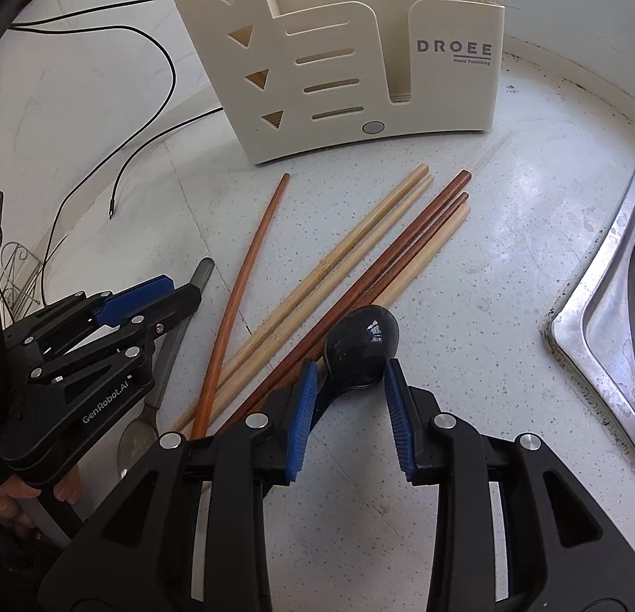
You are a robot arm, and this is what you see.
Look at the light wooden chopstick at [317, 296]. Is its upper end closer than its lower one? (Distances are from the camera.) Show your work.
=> Ends: upper [433, 177]; lower [206, 418]
Axis, lower to upper (right, down, forward): [0.68, -0.72, 0.15]
Result: no
